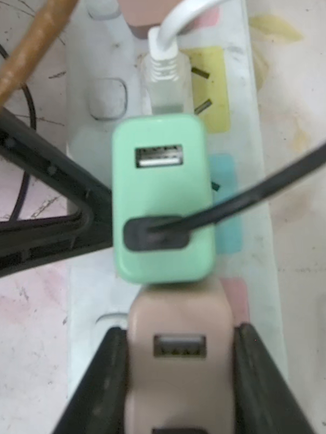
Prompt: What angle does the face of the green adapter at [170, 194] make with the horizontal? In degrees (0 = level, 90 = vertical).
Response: 6 degrees

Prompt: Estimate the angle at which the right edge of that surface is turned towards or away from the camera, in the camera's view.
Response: 6 degrees towards

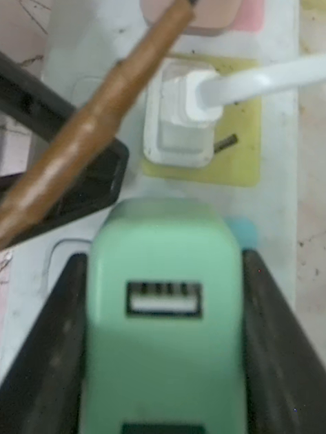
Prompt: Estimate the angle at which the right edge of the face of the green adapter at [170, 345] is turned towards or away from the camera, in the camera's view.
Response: 4 degrees away

